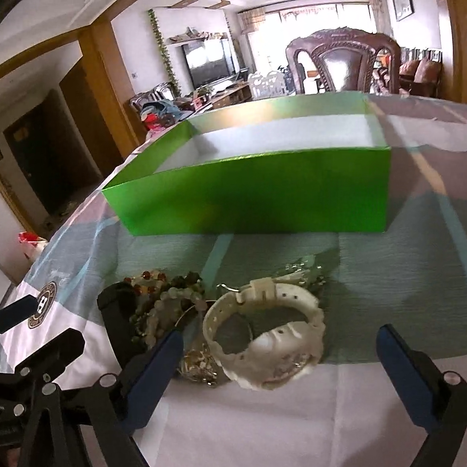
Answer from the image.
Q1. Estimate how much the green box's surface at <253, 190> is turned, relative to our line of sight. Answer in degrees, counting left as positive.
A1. 19

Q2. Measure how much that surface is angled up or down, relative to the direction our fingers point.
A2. 38 degrees down

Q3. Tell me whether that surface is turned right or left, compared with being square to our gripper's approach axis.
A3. left

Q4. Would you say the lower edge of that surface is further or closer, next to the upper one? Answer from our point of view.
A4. further

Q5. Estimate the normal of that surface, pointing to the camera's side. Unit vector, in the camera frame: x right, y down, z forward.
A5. (-0.31, 0.72, -0.63)

